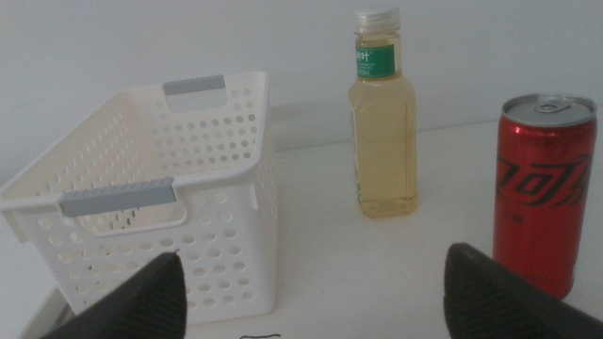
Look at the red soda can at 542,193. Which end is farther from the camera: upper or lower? Lower
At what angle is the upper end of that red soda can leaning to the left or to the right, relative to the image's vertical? 6° right
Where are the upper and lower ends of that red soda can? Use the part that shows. 553,94 and 532,292
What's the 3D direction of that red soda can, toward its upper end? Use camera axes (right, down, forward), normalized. [-0.17, -0.87, -0.47]
